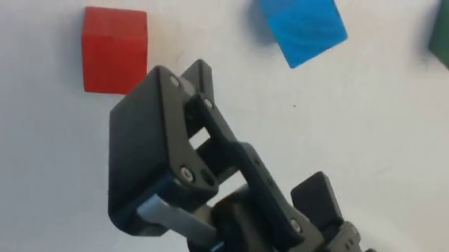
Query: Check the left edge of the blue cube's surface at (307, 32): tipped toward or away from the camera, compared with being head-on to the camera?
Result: Toward.
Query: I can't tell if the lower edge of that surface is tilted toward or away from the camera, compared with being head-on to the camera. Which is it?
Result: Away.
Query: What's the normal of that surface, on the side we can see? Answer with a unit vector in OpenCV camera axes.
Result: (0.10, 0.56, -0.82)
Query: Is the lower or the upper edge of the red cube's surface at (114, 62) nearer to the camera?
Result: Upper.
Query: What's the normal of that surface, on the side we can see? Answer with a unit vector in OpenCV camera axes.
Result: (0.13, 0.59, -0.80)
